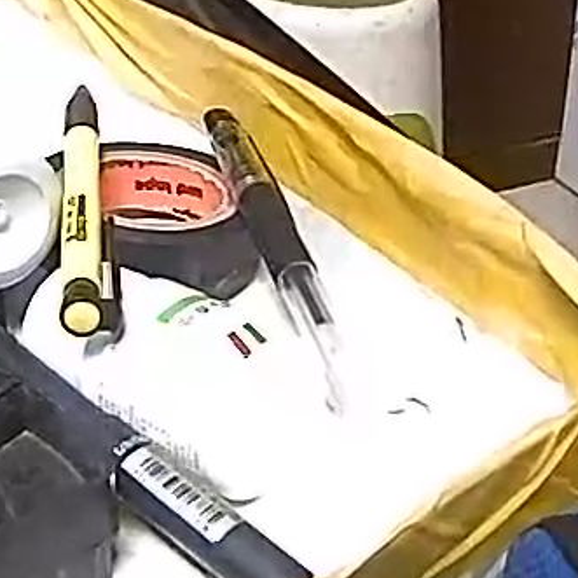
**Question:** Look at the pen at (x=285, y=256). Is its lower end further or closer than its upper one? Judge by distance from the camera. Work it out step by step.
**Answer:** Ends: lower (x=351, y=406); upper (x=216, y=106)
Axis, upper to lower (right, down, forward): x=0.29, y=0.66, z=-0.69
Result: closer

